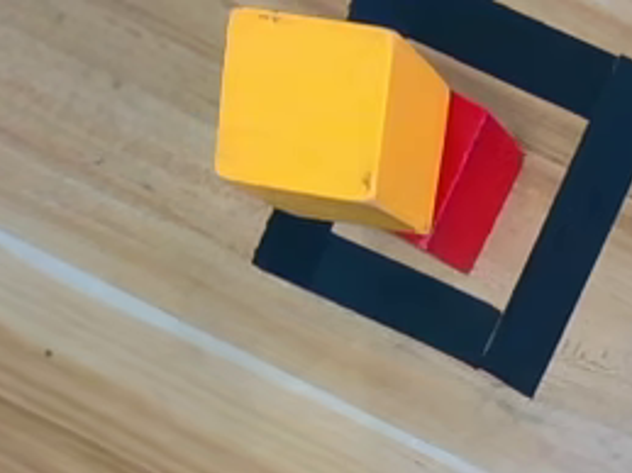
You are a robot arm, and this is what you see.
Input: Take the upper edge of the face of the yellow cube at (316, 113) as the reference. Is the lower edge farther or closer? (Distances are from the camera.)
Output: closer
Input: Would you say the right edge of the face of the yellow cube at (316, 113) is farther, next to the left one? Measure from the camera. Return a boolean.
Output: false
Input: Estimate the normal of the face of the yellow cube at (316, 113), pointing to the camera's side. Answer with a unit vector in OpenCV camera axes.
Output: x=-0.44, y=-0.15, z=-0.88
